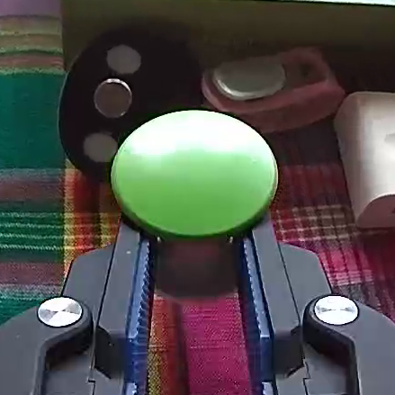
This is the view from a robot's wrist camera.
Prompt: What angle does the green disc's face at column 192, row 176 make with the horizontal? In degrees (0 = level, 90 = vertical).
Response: 7°.

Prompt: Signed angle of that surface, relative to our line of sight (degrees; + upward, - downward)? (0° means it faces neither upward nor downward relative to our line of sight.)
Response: 33

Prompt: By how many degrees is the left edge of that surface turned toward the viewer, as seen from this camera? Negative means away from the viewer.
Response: 1

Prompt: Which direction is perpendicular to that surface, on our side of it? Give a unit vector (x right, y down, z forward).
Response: x=0.03, y=-0.52, z=-0.86

